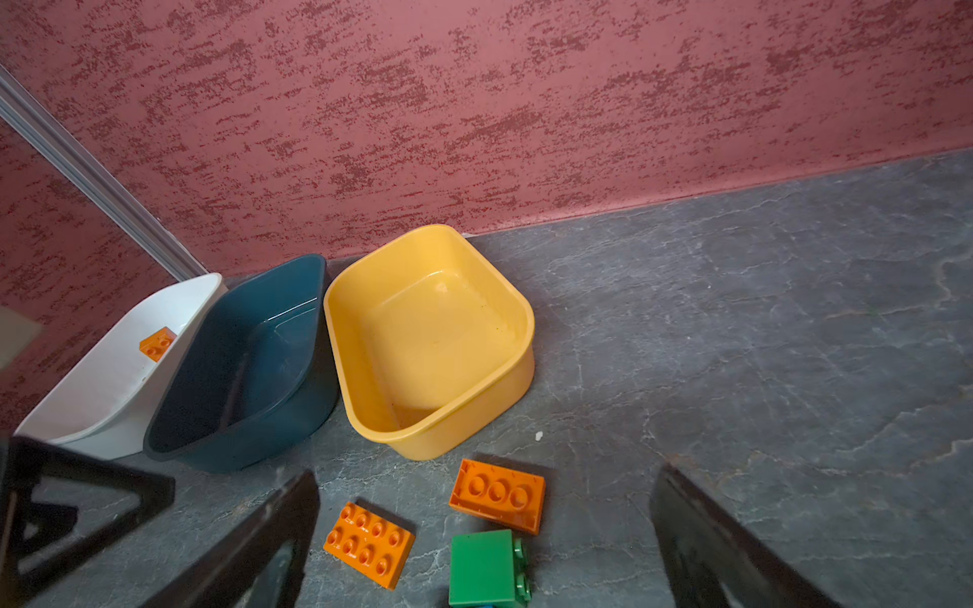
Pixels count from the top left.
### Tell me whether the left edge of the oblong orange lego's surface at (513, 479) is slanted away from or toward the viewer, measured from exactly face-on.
away from the viewer

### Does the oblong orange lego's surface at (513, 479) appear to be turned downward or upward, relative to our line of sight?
upward

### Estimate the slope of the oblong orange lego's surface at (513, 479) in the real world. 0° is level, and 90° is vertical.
3°

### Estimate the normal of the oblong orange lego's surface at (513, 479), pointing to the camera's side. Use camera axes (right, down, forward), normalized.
x=-0.31, y=-0.66, z=-0.68

